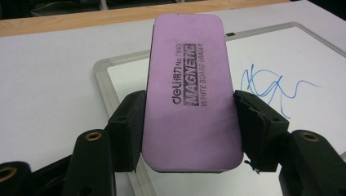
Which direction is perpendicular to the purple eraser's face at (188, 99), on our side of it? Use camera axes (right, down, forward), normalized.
x=0.03, y=-0.39, z=-0.92
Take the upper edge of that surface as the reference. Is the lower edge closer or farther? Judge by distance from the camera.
closer
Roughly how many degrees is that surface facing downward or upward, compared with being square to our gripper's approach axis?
upward by 40 degrees
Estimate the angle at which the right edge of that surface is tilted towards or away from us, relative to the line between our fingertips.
away from us by 1 degree
